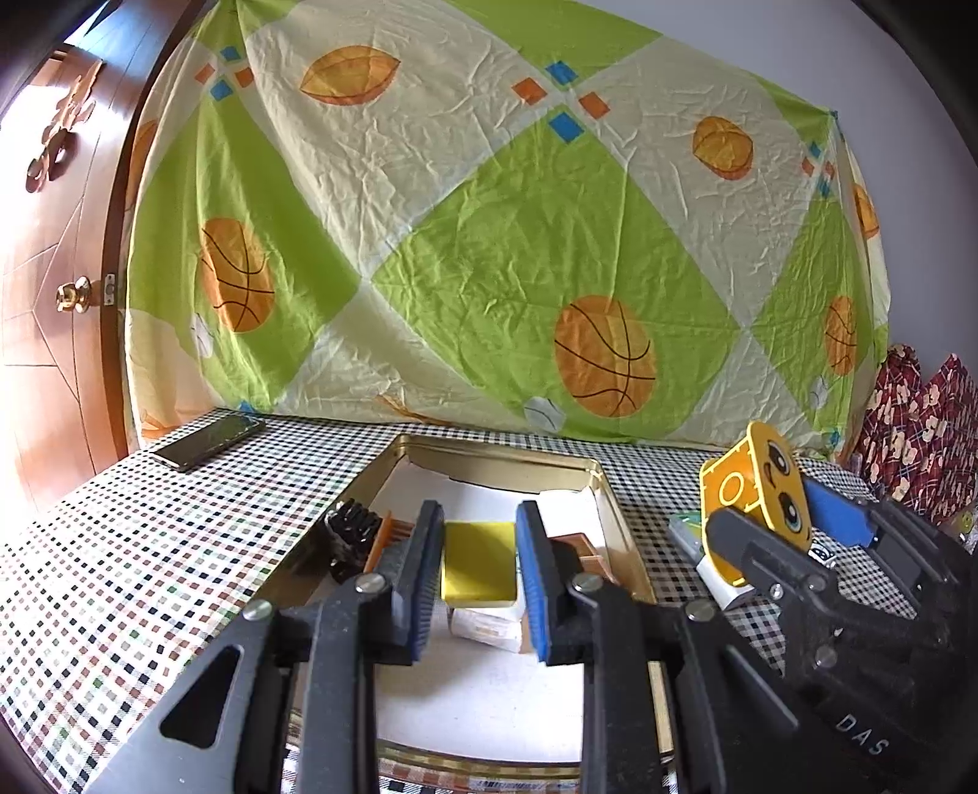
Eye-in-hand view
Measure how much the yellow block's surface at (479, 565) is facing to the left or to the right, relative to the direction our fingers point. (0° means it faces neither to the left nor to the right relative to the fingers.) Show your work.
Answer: Normal (right, down, forward): [0.04, -0.48, -0.88]
Fingers: [-0.04, -0.21, 0.98]
Result: 0°.
